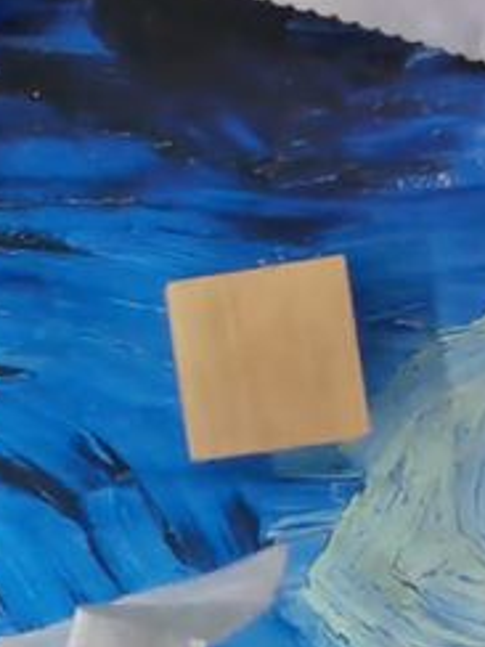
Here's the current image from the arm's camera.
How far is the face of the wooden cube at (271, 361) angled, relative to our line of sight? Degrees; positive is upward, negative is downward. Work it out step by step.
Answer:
Normal (right, down, forward): x=0.08, y=0.00, z=-1.00
Result: -2
